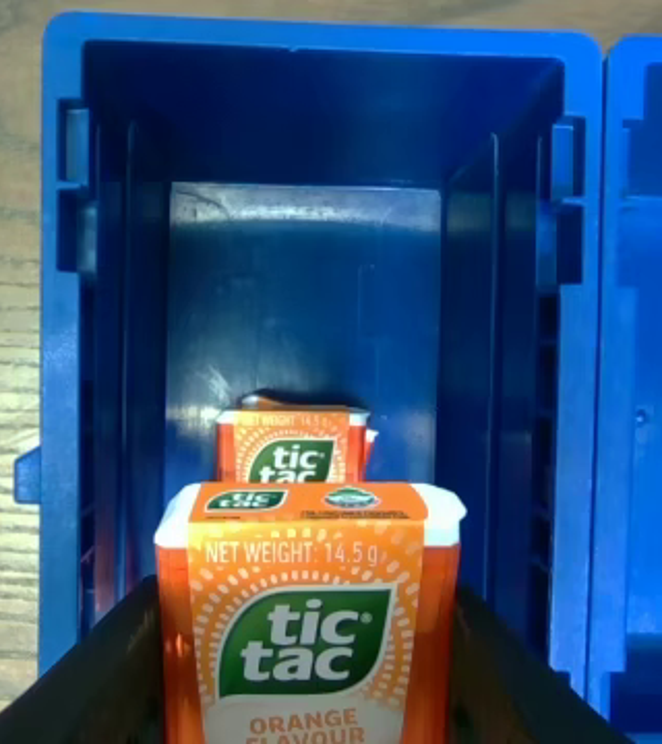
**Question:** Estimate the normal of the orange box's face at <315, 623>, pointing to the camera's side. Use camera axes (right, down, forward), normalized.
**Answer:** (0.09, 0.22, -0.97)

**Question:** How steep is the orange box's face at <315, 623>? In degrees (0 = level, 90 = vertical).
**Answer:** 13°

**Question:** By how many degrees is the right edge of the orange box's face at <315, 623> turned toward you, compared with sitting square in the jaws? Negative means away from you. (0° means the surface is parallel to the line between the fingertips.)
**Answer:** -6

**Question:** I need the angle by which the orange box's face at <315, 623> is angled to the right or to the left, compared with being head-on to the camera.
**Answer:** 5° right

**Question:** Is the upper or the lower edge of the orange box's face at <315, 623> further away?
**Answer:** lower

